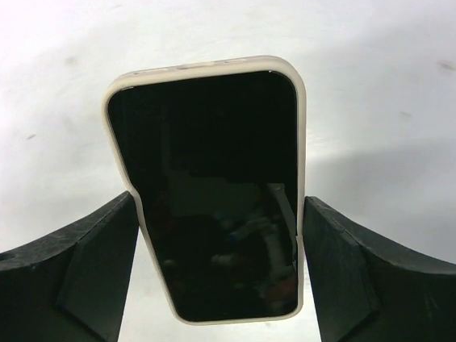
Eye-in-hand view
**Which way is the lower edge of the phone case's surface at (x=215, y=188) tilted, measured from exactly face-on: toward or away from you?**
away from me

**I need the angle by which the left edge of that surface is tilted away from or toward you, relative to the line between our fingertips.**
toward me by 1 degree

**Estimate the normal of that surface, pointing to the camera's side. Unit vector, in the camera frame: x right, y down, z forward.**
(0.01, 0.53, -0.85)

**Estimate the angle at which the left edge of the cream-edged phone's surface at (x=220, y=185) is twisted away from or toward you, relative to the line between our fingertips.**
toward me by 1 degree

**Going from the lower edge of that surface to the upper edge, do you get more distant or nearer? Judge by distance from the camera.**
nearer

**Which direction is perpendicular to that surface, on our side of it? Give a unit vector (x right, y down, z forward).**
(0.01, 0.53, -0.85)

